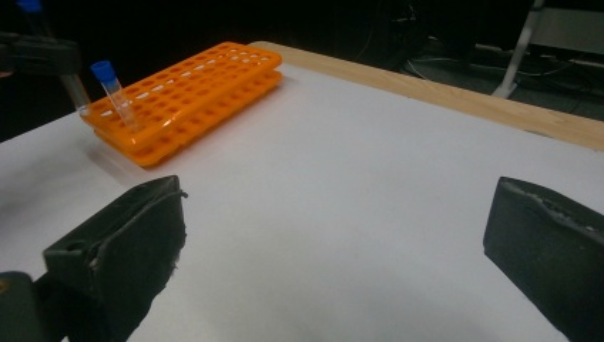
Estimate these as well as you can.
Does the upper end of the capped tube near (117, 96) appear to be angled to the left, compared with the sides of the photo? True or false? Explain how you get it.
Ends: upper (98, 61); lower (134, 127)
Result: True

